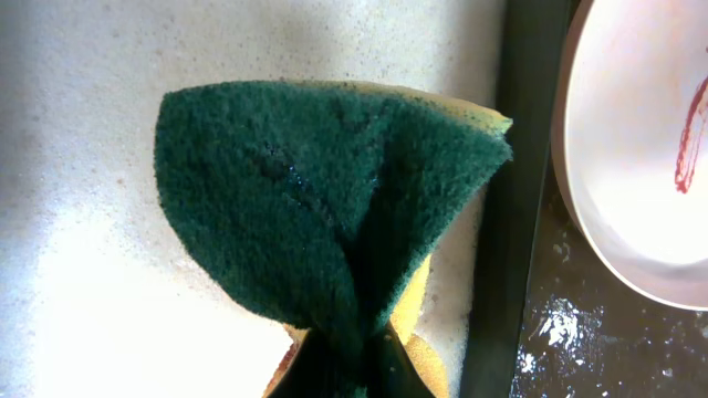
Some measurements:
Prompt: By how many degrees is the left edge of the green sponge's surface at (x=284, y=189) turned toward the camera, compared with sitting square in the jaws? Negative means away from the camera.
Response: 5

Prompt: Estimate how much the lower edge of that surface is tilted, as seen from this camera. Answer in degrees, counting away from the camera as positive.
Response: 10

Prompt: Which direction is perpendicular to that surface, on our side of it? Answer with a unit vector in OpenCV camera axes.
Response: x=0.09, y=0.20, z=-0.98

